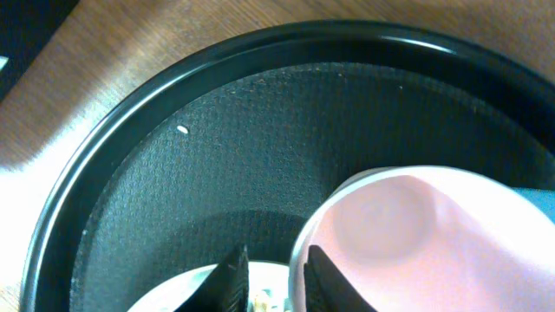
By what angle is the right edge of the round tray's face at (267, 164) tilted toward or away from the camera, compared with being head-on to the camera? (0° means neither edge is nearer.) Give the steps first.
Normal (right, down, forward): [-0.05, 0.09, -1.00]
Result: toward by 5°
